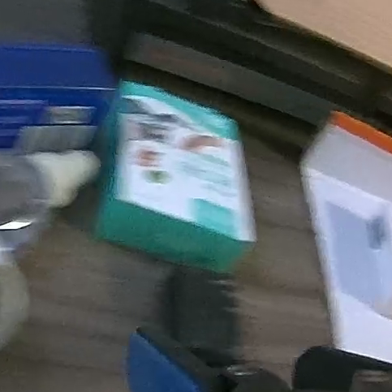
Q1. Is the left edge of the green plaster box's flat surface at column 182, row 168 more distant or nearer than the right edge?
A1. nearer

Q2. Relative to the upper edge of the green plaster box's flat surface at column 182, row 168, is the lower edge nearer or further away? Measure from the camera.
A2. nearer

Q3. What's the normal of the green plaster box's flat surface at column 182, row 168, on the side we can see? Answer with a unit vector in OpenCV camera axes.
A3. [0.46, -0.65, -0.60]

